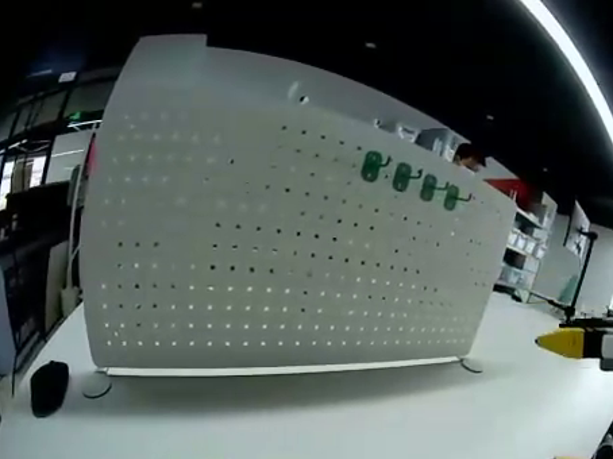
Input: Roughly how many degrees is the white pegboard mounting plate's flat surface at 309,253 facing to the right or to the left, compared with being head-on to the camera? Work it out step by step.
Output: Normal (right, down, forward): x=0.26, y=0.12, z=-0.96
Result: Right by 17 deg
